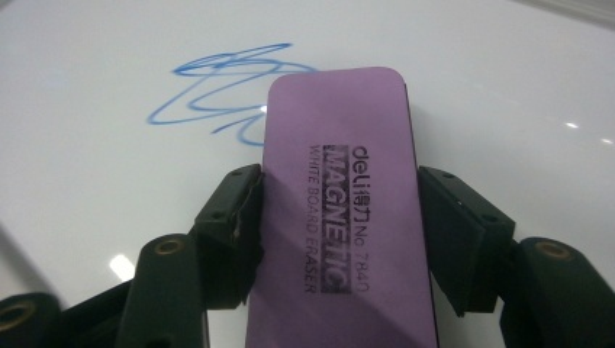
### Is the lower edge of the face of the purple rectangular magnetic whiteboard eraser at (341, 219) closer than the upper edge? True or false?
True.

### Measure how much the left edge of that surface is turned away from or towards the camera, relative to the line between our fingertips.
Away from the camera by 6 degrees.

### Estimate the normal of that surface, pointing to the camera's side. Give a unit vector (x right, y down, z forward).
[-0.09, -0.34, -0.94]

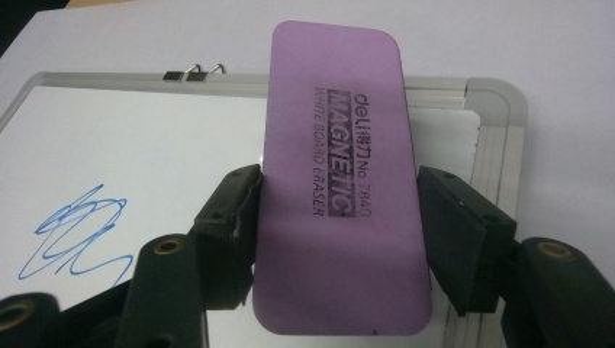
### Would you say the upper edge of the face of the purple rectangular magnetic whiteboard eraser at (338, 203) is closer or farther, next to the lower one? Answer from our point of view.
Farther.

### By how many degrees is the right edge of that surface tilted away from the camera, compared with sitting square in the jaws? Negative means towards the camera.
2

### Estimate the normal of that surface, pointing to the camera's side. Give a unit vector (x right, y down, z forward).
[0.04, -0.36, -0.93]

